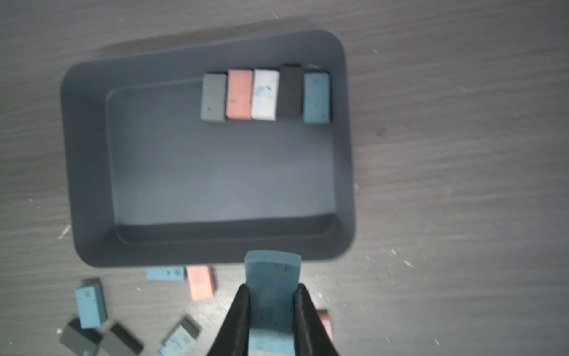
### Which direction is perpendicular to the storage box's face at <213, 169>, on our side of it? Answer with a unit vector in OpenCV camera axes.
x=-0.07, y=0.02, z=-1.00

